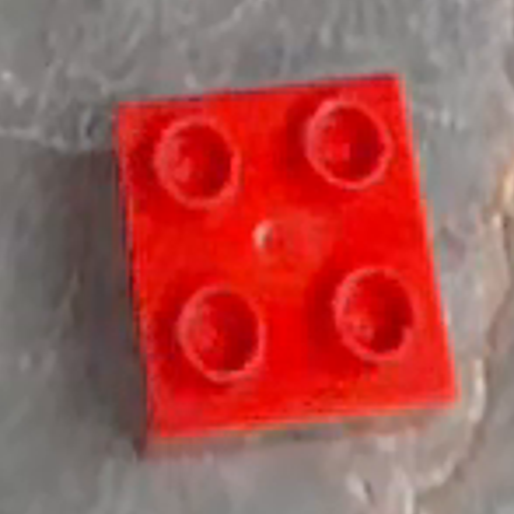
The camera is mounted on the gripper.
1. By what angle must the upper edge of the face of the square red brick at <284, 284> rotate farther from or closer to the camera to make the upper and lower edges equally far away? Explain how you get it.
Normal (right, down, forward): [0.11, -0.20, -0.97]
Result: turn it closer to the camera by 11°
